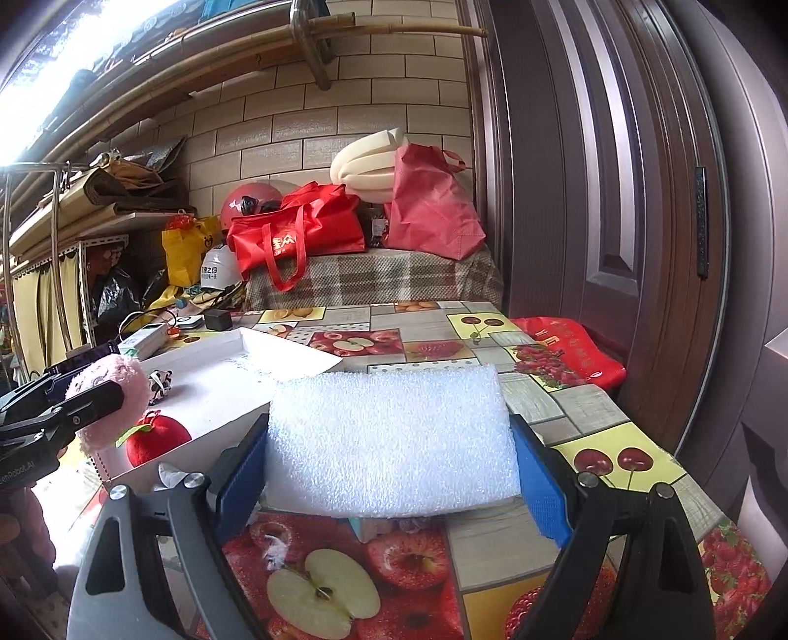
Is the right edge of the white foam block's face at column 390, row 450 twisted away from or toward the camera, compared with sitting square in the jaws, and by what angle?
1° toward
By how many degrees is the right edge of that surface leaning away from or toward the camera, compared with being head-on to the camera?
1° toward
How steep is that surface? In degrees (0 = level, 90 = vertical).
38°
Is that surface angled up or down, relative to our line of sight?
Up
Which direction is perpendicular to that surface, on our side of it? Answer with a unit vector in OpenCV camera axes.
[-0.01, -0.57, -0.82]
